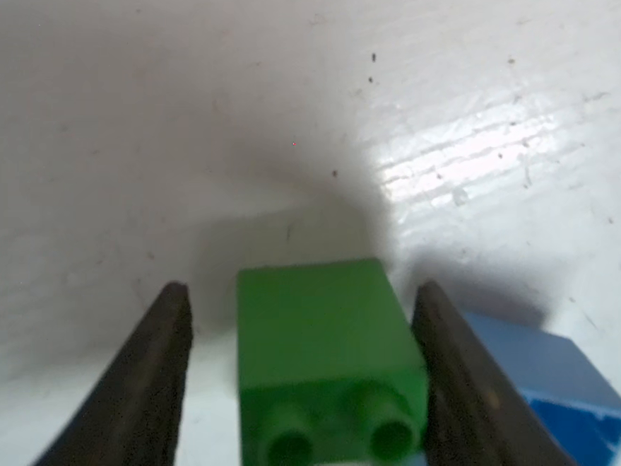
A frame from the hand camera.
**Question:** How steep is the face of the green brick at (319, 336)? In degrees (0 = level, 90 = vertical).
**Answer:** 86°

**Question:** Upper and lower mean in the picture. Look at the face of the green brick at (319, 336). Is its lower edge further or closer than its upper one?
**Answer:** closer

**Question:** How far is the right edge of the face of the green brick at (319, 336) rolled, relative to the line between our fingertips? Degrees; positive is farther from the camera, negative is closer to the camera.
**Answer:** 0

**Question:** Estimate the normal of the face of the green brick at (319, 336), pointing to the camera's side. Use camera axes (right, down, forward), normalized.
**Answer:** (0.01, -0.89, -0.46)

